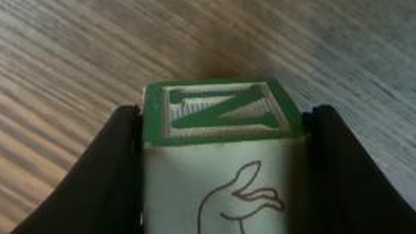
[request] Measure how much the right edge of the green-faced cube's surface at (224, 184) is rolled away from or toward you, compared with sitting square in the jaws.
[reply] Away by 6 degrees.
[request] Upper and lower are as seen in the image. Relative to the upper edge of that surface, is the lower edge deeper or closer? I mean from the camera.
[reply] Deeper.
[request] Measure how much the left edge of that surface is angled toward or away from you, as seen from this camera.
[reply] Toward by 6 degrees.
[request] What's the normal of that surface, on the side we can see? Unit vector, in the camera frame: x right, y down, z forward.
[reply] (0.06, 0.37, -0.93)
